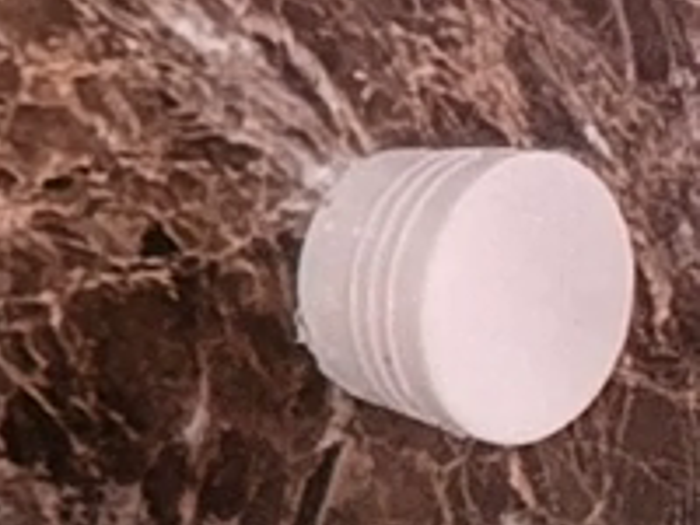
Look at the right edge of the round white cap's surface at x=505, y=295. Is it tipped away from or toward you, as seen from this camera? away
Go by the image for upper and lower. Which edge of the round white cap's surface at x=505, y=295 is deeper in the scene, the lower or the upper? lower
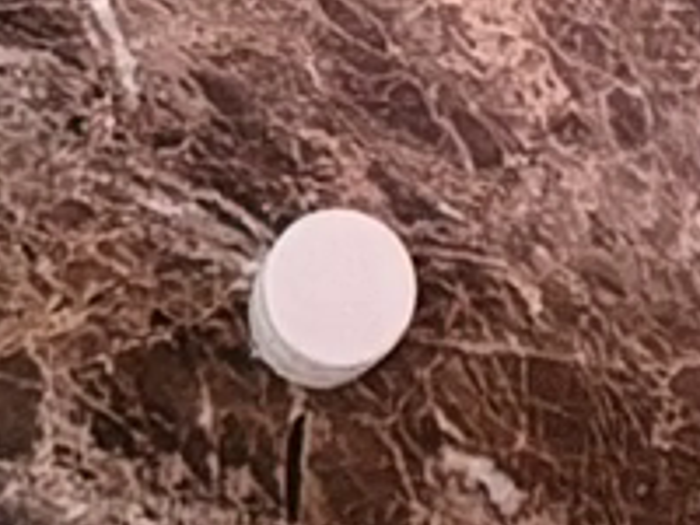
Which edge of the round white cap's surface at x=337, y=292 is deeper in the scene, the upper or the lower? upper
